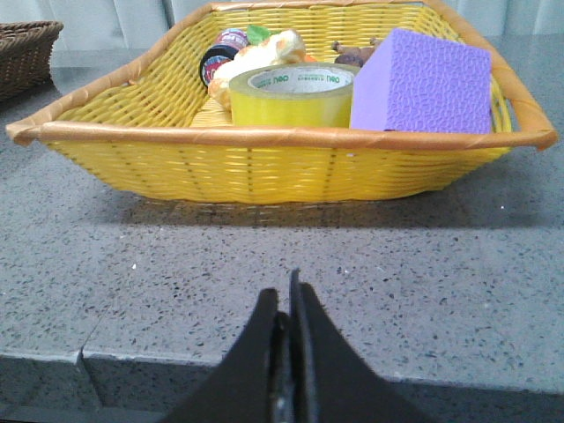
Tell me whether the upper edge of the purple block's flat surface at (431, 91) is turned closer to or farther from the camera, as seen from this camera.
Farther from the camera
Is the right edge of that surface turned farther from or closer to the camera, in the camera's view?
Farther from the camera
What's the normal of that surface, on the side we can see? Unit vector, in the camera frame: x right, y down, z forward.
(0.17, -0.14, -0.98)
